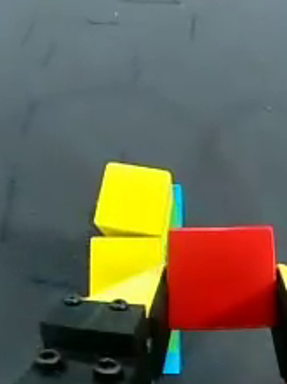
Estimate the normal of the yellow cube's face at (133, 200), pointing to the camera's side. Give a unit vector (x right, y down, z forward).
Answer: x=-0.08, y=-0.30, z=-0.95
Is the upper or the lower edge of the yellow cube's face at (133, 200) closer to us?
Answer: Lower
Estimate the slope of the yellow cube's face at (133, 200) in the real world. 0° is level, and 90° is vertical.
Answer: 3 deg
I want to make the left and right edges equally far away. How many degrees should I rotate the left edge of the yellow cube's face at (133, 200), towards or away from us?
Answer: Turn it 6 deg towards us
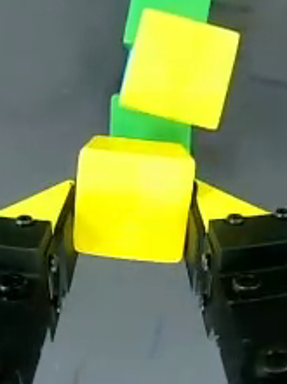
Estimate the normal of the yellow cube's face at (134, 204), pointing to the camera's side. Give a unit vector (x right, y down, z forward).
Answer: x=0.01, y=0.27, z=-0.96
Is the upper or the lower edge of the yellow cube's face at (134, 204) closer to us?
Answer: Upper
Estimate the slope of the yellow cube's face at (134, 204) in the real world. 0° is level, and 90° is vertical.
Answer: 1 deg
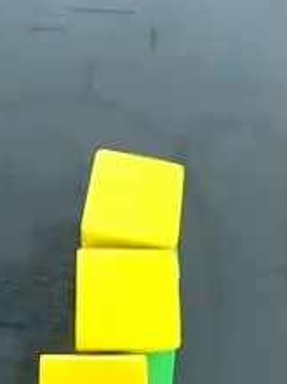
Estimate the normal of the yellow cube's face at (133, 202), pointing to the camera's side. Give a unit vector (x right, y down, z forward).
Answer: x=0.16, y=-0.44, z=-0.88
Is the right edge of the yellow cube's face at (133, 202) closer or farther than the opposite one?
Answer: Farther
